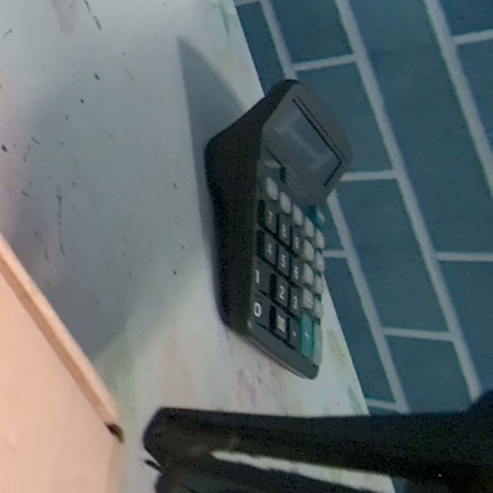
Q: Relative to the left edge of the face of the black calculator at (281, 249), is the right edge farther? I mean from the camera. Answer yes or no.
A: yes
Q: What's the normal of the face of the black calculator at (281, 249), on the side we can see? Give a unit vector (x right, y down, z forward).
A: (0.96, 0.03, -0.28)
